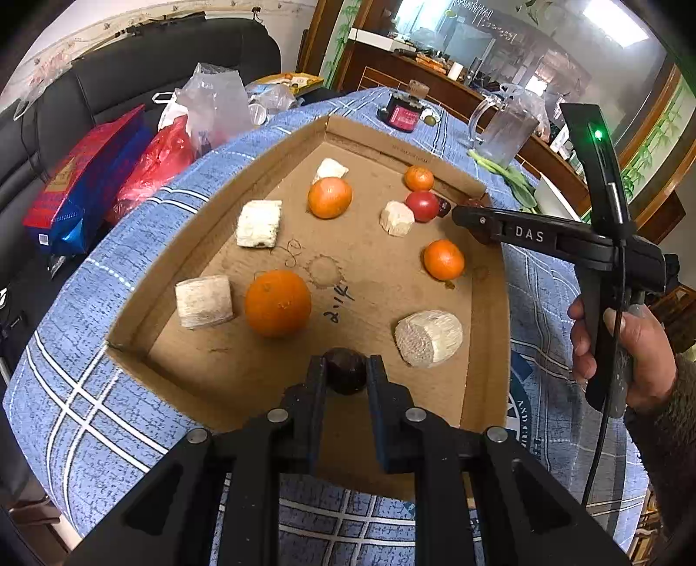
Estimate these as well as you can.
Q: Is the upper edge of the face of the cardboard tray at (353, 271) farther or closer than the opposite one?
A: Farther.
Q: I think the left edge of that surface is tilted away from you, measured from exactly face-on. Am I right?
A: No.
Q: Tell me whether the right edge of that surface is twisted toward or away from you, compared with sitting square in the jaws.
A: Away.
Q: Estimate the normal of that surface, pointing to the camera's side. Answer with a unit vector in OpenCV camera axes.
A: (0.29, -0.54, -0.79)
